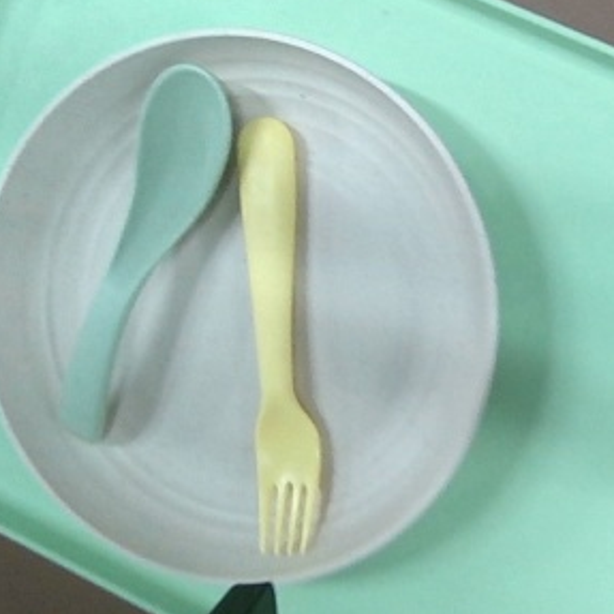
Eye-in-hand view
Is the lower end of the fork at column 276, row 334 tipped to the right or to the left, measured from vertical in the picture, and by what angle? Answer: 5 deg to the right.
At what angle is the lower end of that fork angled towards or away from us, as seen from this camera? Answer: 6 deg away from us.
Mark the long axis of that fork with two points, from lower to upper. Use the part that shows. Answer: column 295, row 553 and column 258, row 116
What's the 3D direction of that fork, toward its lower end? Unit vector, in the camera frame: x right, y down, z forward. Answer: (0.08, 0.99, 0.07)
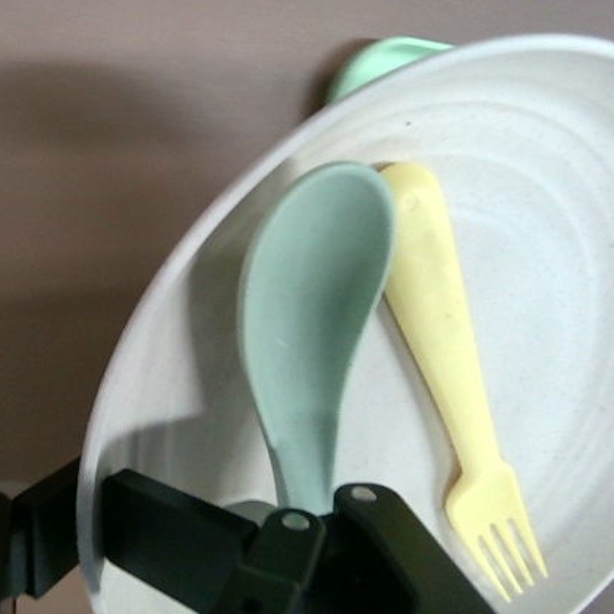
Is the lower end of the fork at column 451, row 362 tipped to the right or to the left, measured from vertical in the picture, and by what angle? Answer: 15 deg to the right.
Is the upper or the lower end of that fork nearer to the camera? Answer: The upper end.
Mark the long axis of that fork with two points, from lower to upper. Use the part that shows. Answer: column 514, row 600 and column 399, row 163
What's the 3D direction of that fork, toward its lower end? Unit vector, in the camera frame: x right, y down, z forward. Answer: (0.28, 0.83, 0.49)
